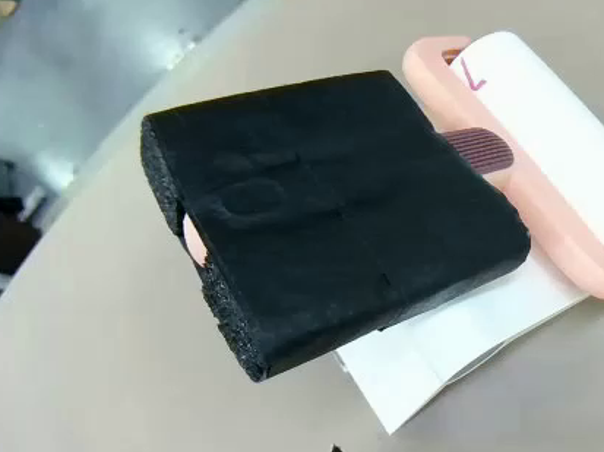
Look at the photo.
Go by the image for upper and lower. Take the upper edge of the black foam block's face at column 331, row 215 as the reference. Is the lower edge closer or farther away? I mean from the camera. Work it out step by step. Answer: Normal (right, down, forward): x=0.14, y=-0.59, z=-0.80
Result: closer
